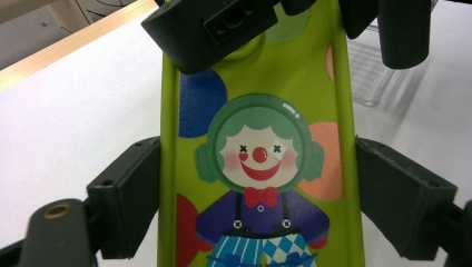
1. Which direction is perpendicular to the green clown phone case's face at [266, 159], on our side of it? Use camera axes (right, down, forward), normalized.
[0.00, -0.11, -0.99]
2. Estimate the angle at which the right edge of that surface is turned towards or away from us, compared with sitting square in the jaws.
0°.
